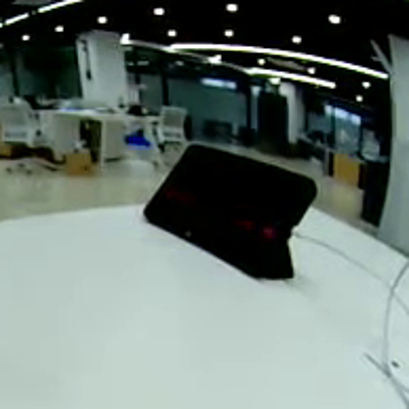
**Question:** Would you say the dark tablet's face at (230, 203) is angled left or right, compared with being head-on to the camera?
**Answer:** Left.

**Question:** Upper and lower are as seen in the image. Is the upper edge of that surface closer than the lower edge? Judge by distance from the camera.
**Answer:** No.

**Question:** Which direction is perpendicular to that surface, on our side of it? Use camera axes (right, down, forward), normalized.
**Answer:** [-0.49, -0.55, -0.68]

